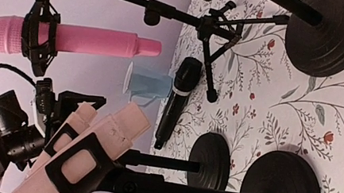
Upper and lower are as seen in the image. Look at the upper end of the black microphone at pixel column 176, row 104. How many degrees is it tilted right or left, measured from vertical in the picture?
Right by 23°
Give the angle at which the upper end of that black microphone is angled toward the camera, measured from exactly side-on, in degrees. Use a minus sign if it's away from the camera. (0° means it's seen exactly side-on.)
35
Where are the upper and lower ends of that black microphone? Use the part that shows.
column 196, row 59 and column 157, row 149
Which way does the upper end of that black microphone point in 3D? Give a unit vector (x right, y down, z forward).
(0.32, -0.78, -0.53)
